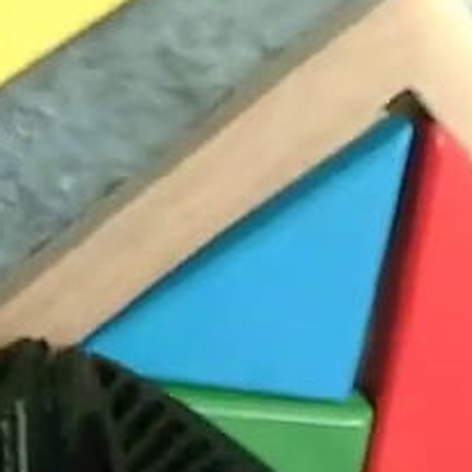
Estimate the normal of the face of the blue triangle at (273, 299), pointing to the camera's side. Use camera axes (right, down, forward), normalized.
x=0.09, y=0.36, z=-0.93

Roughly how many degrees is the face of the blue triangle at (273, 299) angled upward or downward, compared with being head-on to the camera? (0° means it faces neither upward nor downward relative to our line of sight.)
25° down

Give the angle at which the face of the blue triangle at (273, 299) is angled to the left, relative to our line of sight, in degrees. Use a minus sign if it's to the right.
-8

